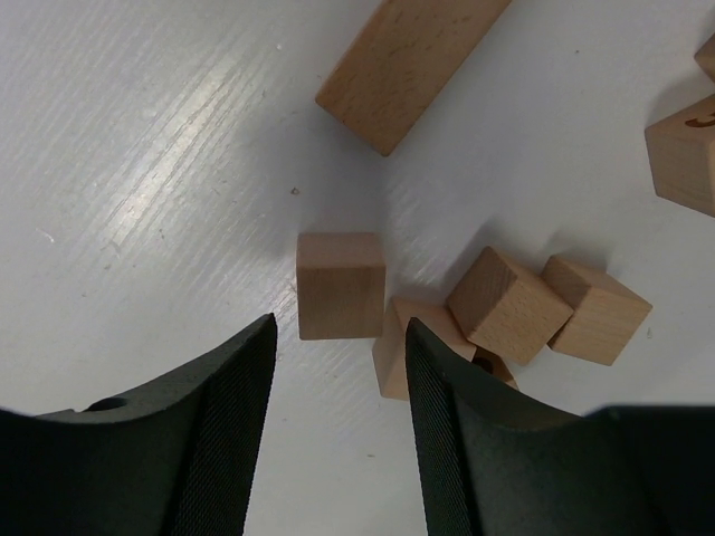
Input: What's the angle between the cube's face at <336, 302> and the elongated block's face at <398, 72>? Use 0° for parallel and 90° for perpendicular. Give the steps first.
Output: Normal (right, down, forward): (0.09, 0.29, -0.95)
Other normal: (0.09, 0.41, -0.91)
Result: 8°
